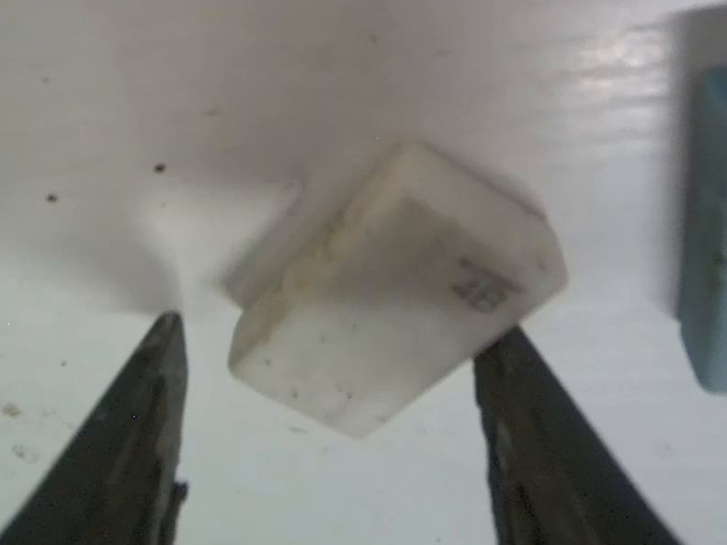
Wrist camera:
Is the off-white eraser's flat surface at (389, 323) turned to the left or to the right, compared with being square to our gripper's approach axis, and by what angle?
7° to the left
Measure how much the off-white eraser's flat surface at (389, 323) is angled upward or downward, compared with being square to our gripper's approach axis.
1° downward
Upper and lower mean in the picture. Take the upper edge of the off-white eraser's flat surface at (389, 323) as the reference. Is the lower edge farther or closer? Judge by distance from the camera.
Farther
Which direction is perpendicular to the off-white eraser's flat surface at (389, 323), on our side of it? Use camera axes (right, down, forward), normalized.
(-0.08, 0.77, -0.63)
